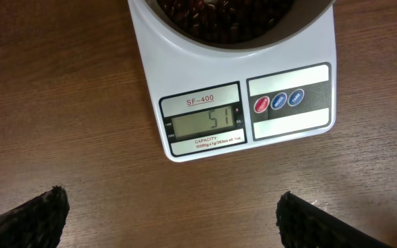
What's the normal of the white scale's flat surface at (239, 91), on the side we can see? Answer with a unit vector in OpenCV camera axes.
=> (0.09, 0.28, -0.95)
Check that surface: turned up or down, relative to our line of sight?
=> Down
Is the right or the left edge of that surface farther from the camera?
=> The right edge
